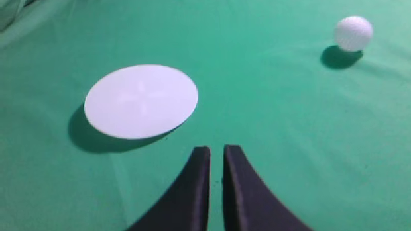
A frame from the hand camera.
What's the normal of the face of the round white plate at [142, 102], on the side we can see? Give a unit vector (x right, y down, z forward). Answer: [-0.04, -0.70, -0.71]
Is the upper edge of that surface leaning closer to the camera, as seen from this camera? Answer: No.
